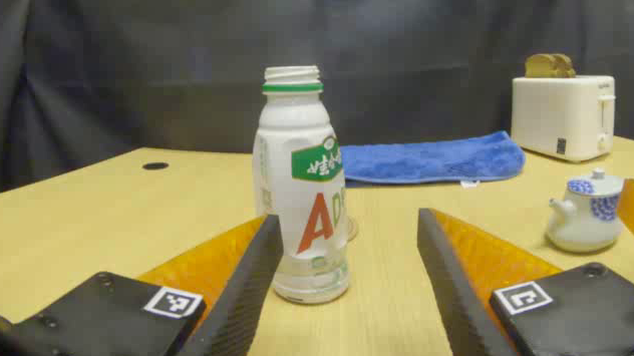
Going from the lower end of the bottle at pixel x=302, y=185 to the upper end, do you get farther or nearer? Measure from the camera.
nearer
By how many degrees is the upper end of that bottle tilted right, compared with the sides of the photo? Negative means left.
-8
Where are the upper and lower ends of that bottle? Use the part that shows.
x=288, y=66 and x=323, y=302
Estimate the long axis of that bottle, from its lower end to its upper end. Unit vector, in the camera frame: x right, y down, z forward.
x=-0.10, y=-0.95, z=-0.31
